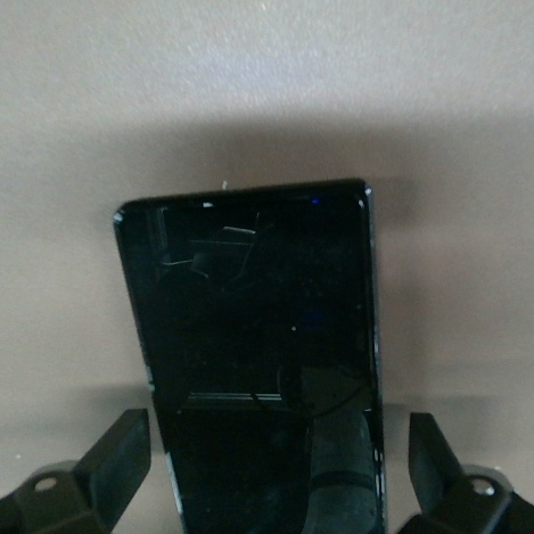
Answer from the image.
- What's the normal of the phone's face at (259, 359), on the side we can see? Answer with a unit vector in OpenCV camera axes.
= x=-0.13, y=0.31, z=-0.94
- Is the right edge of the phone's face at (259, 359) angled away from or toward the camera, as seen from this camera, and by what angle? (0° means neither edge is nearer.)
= 10 degrees toward the camera
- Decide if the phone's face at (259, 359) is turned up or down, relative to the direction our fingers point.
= Down
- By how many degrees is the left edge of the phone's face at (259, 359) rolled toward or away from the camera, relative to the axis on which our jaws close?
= 3 degrees away from the camera
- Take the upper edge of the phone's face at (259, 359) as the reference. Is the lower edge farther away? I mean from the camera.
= Yes
